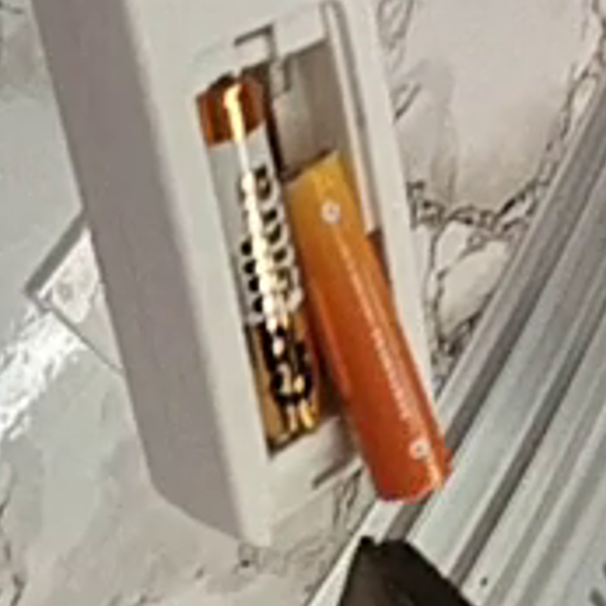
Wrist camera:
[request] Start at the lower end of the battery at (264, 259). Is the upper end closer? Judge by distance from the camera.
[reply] yes
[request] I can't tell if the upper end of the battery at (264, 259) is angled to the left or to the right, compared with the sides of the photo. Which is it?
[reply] left
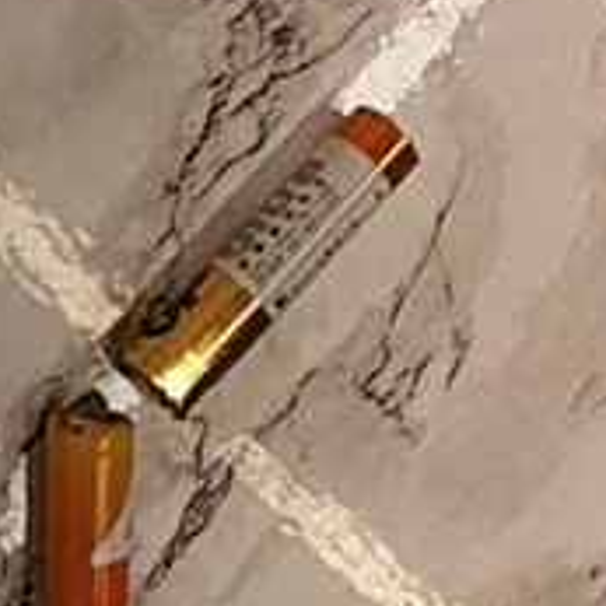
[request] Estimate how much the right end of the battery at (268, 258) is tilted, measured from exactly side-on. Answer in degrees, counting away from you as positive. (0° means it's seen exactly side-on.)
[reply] 9
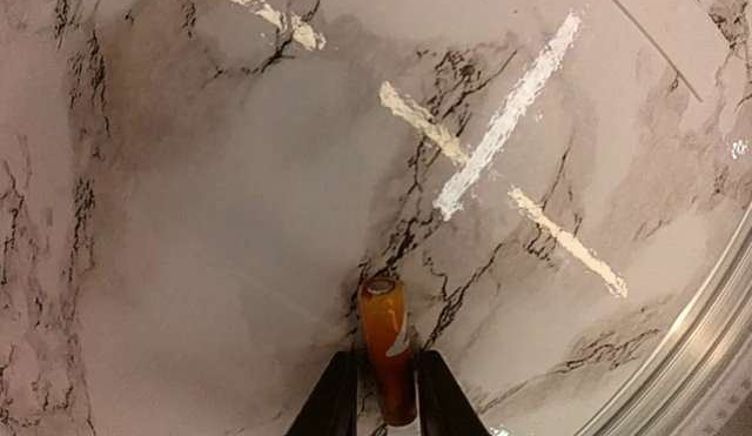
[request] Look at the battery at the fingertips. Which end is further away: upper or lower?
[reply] lower
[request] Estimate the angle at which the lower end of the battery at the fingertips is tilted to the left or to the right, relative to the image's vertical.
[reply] 9 degrees right
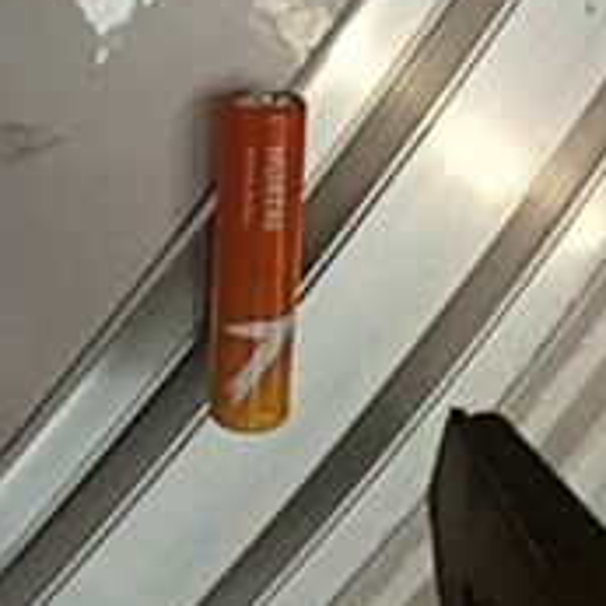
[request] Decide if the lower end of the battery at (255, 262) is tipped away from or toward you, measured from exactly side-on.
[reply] away
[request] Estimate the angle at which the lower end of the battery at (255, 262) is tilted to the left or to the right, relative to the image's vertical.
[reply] 5 degrees left
